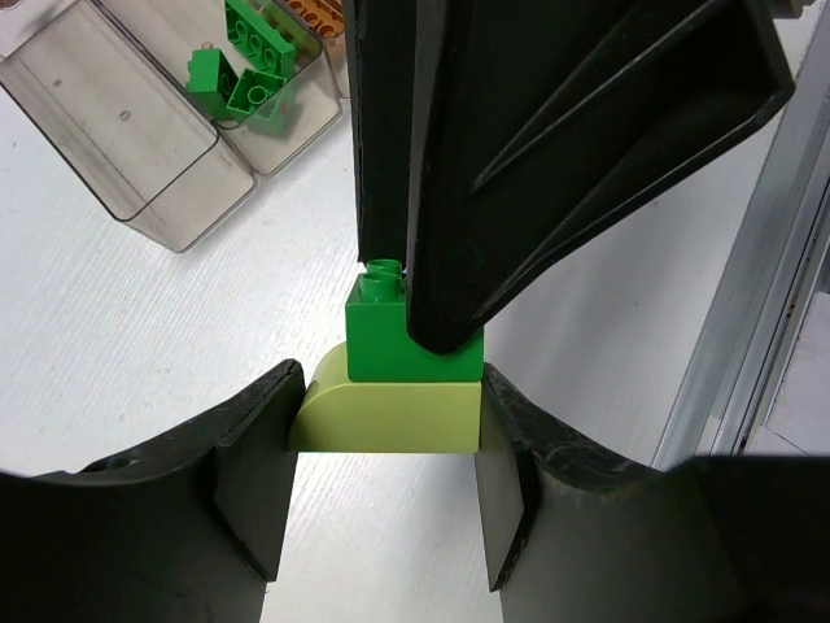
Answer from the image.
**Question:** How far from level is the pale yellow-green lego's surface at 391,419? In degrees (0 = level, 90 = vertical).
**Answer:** 32 deg

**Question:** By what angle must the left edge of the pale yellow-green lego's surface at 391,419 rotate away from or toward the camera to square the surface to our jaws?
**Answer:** turn it 1 deg toward the camera

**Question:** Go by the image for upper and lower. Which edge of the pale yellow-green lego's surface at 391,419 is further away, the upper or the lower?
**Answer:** lower

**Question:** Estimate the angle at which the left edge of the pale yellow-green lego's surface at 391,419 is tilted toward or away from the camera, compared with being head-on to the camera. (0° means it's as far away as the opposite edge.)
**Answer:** 3 deg away

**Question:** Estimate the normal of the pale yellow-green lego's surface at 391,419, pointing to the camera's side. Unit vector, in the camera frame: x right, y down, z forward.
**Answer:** x=0.00, y=0.35, z=-0.94

